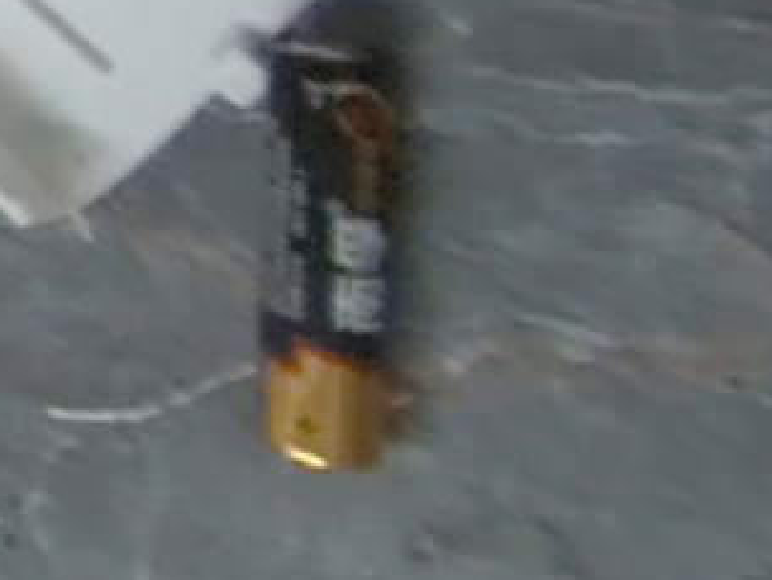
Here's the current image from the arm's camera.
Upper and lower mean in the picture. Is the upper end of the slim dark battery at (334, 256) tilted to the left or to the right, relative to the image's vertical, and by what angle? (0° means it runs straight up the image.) 2 deg to the right
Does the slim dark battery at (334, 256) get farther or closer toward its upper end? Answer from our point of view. closer
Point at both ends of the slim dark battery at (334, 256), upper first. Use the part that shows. (343, 46) and (325, 472)
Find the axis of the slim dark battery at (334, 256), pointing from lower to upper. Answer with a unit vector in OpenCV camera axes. [0.12, -0.96, -0.24]
